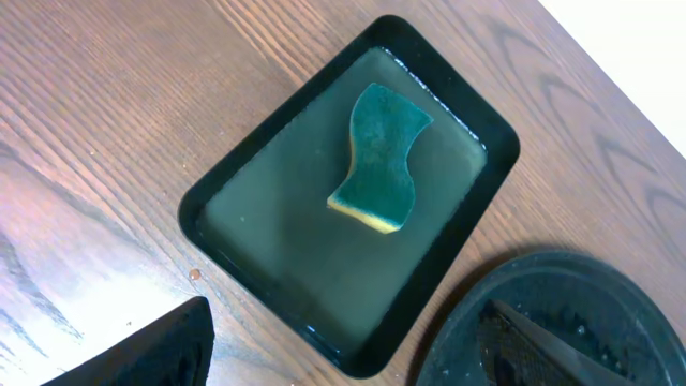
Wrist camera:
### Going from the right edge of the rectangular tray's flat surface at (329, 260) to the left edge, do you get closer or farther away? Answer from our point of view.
closer

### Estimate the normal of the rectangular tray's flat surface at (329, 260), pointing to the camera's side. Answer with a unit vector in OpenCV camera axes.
x=0.31, y=-0.21, z=-0.93

